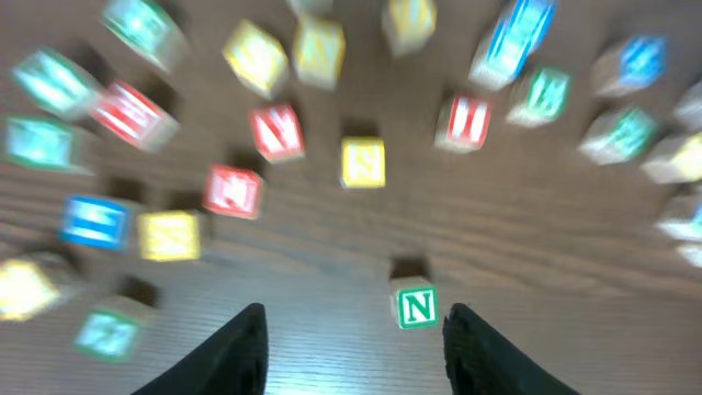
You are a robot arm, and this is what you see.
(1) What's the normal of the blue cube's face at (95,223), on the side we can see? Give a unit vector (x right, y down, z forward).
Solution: [0.12, 0.00, -0.99]
